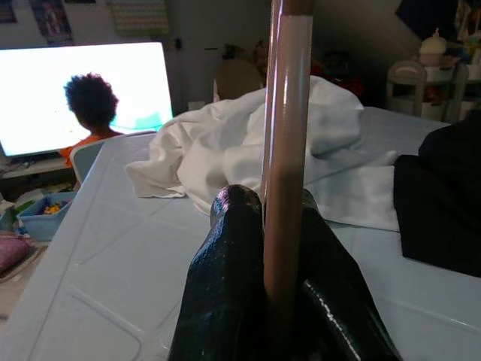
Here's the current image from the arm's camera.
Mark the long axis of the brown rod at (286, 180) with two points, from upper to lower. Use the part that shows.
(296, 0) and (275, 360)
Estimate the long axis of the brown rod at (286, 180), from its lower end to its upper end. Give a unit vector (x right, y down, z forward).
x=0.06, y=-1.00, z=0.01
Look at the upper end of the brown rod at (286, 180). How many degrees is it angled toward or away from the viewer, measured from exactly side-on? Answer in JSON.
{"direction": "away", "degrees": 1}
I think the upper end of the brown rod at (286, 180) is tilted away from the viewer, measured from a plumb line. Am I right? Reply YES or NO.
YES
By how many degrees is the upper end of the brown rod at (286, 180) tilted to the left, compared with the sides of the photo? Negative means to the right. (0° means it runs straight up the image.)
-3
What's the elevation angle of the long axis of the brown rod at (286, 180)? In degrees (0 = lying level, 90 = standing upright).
66 degrees
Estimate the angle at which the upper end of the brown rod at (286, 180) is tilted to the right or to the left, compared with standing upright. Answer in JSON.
{"direction": "right", "degrees": 3}
